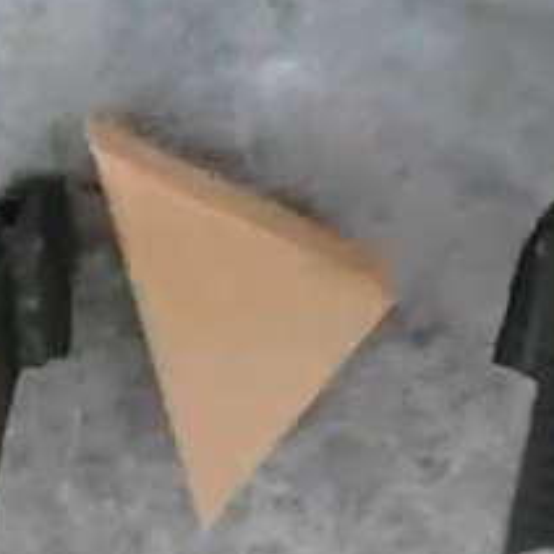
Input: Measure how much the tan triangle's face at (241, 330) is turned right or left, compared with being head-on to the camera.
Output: 7° right
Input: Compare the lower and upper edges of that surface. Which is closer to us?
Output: The upper edge
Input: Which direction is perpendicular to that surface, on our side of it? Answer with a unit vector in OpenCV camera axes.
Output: x=0.14, y=0.43, z=-0.89
